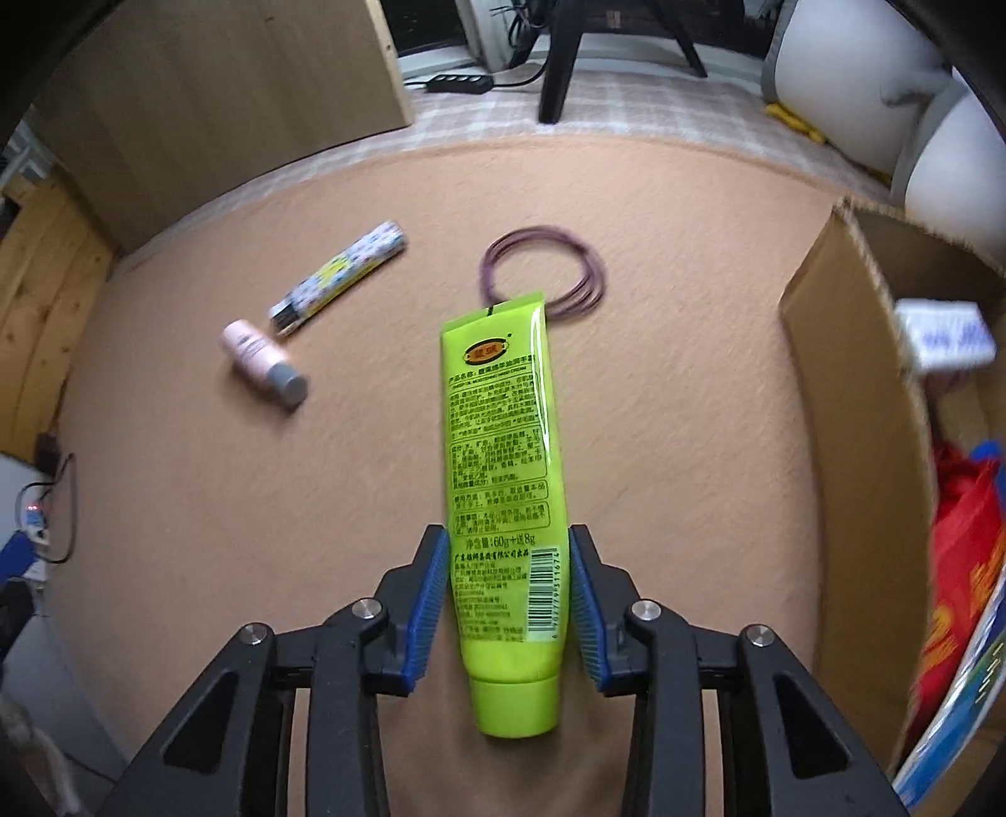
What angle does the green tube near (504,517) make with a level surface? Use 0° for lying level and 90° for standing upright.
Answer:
2°
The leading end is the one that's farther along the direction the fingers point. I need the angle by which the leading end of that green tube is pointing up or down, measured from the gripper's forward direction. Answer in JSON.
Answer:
{"direction": "up", "degrees": 57}
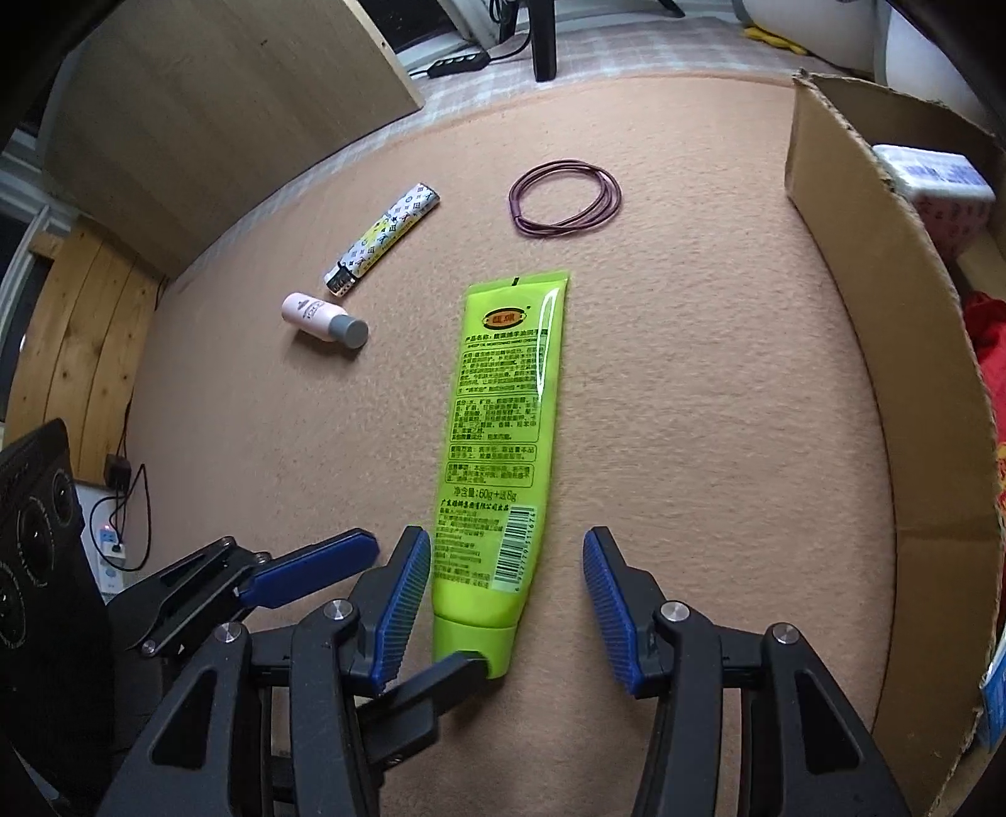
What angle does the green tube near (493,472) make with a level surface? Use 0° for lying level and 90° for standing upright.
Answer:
5°
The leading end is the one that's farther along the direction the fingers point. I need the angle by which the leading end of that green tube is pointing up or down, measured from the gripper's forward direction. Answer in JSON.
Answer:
{"direction": "up", "degrees": 60}
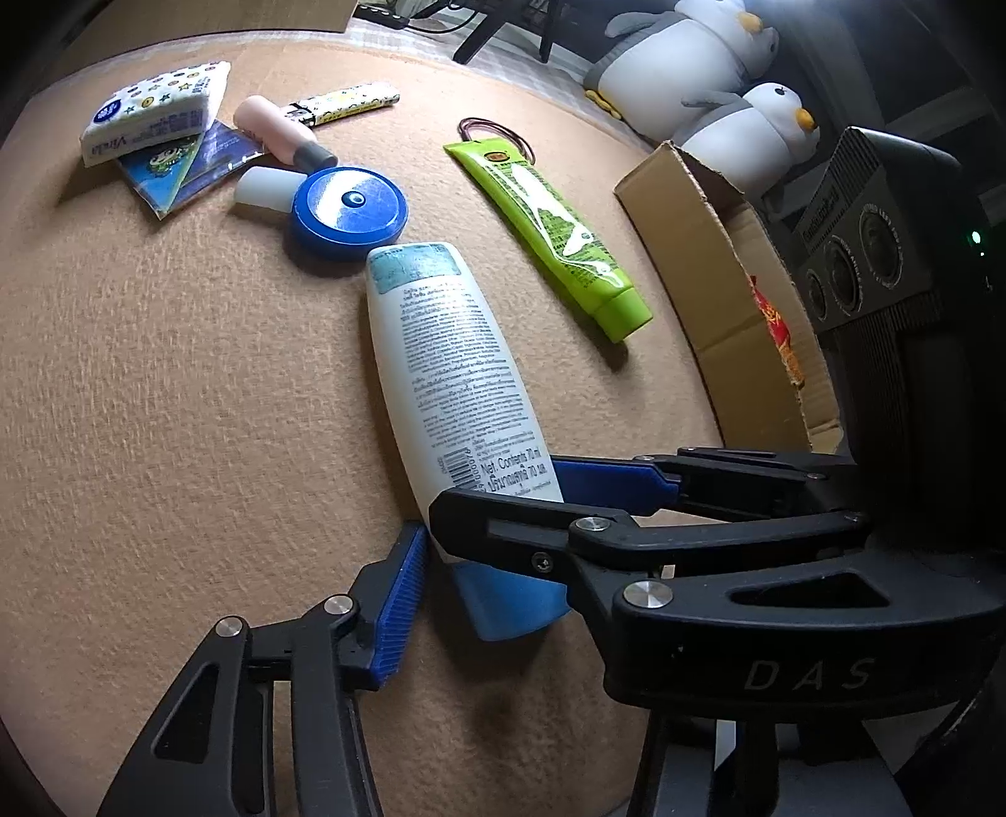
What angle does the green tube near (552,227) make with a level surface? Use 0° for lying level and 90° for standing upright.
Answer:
5°
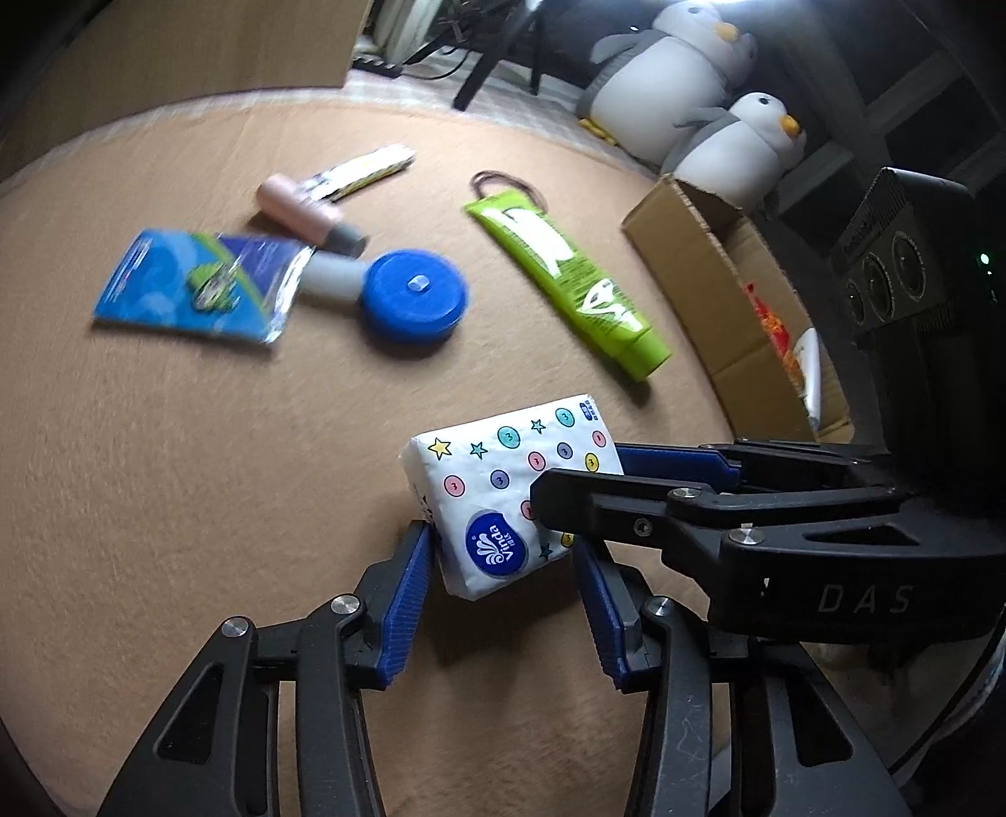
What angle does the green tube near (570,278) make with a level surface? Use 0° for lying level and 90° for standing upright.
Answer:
5°
